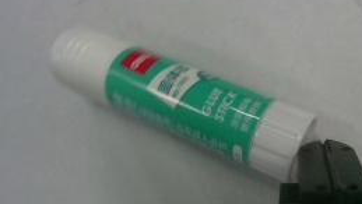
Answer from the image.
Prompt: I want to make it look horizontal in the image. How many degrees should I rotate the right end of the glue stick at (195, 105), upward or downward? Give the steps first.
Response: Ends: right (303, 152); left (53, 44)
Result: Turn it 23° upward

